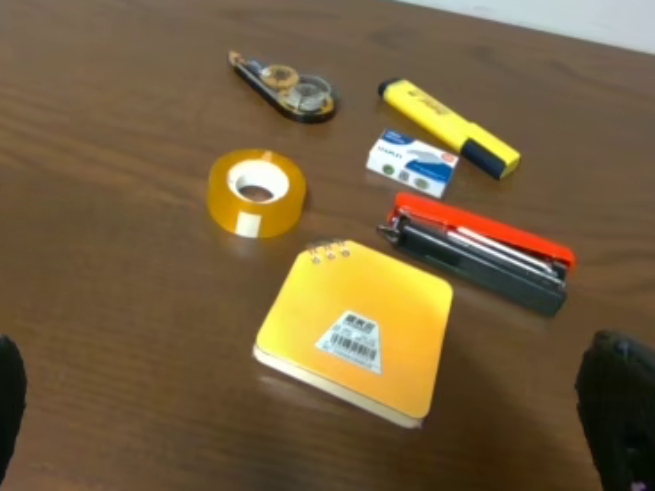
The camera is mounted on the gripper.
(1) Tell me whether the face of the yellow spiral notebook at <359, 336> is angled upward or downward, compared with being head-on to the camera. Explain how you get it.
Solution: Normal (right, down, forward): [0.18, -0.63, -0.75]
Result: Up
